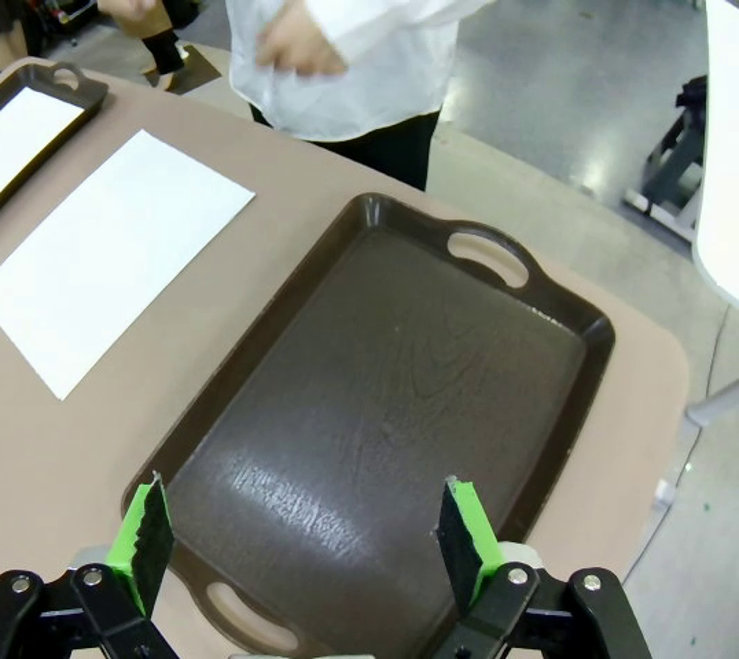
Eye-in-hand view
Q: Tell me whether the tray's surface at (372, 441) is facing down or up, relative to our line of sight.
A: up
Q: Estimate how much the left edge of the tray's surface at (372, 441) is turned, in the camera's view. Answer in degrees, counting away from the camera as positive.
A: -2
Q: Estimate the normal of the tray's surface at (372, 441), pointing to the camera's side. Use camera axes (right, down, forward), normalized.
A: x=0.03, y=-0.41, z=-0.91
